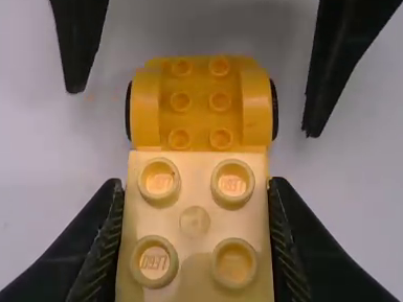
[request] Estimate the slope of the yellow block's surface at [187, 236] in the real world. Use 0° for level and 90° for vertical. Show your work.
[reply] Normal (right, down, forward): [-0.01, -0.32, -0.95]
Up: [-0.01, -0.32, -0.95]
Result: 0 degrees.
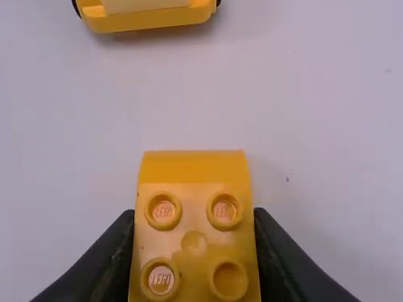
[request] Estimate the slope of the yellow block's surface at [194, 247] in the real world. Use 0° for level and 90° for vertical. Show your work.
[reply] Normal (right, down, forward): [-0.01, -0.27, -0.96]
Up: [-0.02, -0.37, -0.93]
Result: 6 degrees.
